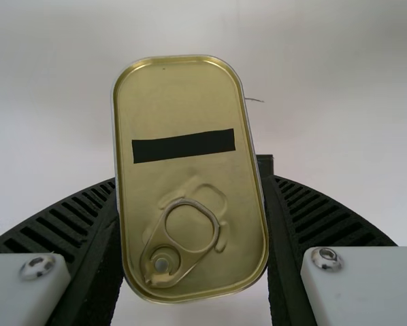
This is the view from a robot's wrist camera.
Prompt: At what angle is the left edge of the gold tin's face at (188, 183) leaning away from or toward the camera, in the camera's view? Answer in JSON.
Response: {"direction": "toward", "degrees": 2}

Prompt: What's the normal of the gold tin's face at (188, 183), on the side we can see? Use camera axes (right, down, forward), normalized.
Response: x=0.08, y=-0.14, z=-0.99

